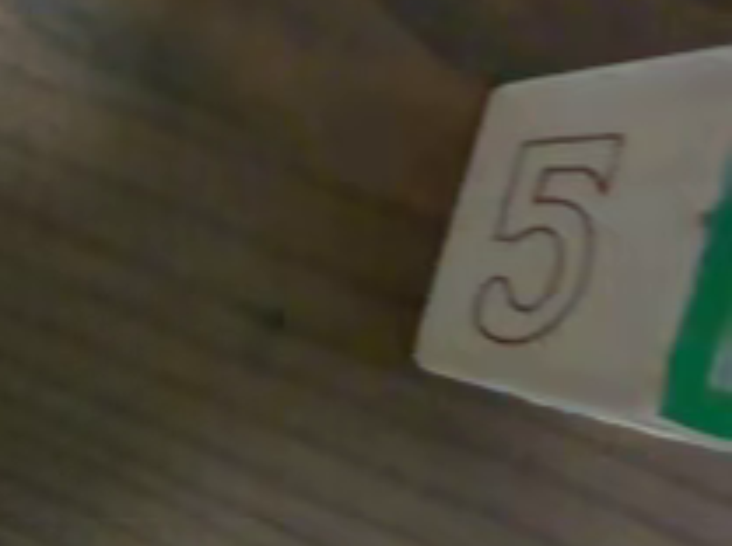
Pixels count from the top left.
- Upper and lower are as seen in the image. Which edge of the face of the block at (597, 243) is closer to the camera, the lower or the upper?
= Lower
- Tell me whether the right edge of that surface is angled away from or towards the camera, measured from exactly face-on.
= Towards
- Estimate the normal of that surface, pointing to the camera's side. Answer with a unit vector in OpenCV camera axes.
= [-0.85, -0.26, -0.47]
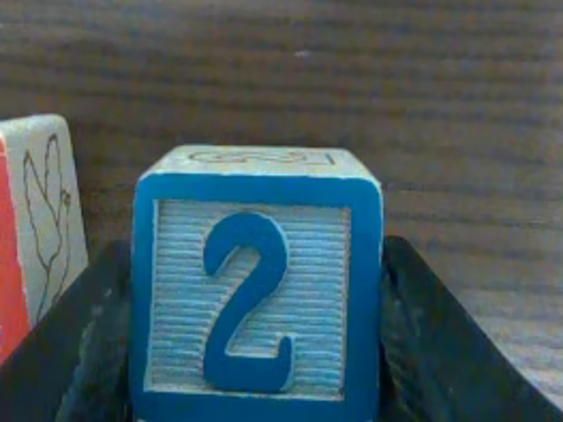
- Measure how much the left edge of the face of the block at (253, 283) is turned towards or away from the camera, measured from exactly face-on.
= 0 degrees
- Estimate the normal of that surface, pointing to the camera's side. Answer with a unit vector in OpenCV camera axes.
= [0.05, 0.10, -0.99]
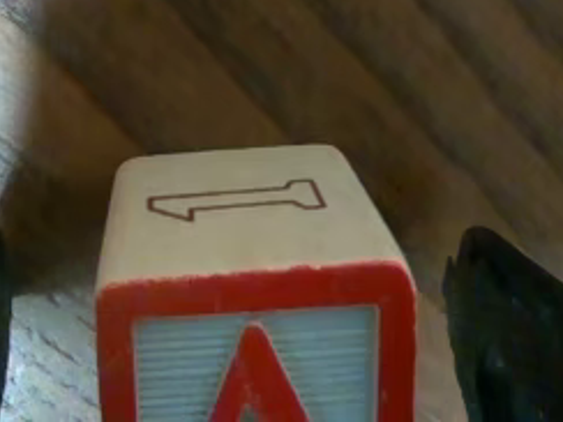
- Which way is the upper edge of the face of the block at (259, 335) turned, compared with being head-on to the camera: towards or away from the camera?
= Towards
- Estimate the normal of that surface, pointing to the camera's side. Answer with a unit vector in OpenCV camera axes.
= [0.11, 0.41, -0.91]
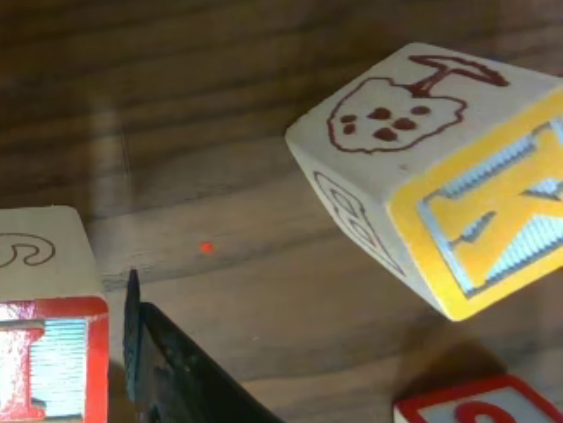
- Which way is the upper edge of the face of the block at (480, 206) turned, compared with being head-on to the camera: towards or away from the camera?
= Towards
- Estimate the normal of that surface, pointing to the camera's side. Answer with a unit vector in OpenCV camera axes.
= [0.45, 0.44, -0.77]
